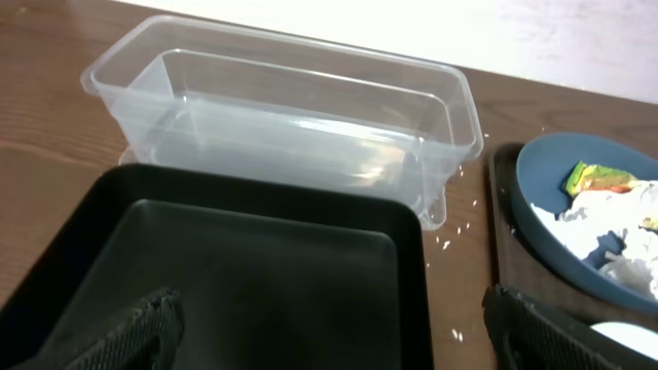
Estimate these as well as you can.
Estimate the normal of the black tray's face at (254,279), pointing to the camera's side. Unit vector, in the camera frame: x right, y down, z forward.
x=0.11, y=-0.65, z=-0.75

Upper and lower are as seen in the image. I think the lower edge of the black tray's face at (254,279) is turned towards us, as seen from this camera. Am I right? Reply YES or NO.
YES

